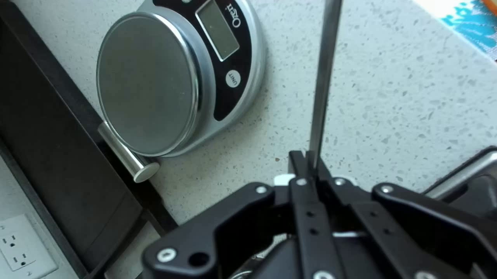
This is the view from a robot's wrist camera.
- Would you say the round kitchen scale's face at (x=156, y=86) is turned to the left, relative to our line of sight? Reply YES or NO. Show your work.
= Normal (right, down, forward): (-0.47, 0.16, -0.87)
Result: YES
